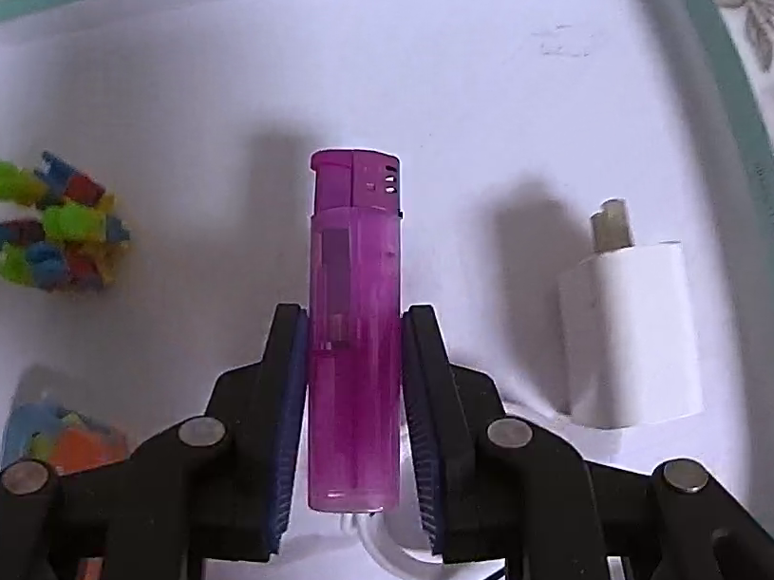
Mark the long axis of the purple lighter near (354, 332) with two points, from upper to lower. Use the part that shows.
(355, 148) and (352, 514)
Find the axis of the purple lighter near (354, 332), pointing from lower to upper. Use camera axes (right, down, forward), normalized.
(0.00, -1.00, 0.06)
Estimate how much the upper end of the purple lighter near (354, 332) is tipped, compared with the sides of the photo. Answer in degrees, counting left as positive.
0
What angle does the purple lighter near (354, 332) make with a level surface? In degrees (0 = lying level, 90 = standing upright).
6 degrees
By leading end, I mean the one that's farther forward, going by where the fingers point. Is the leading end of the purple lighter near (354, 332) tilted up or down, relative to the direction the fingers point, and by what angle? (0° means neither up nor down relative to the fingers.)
Up by 60 degrees
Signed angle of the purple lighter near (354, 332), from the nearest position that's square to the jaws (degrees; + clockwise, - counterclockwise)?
0
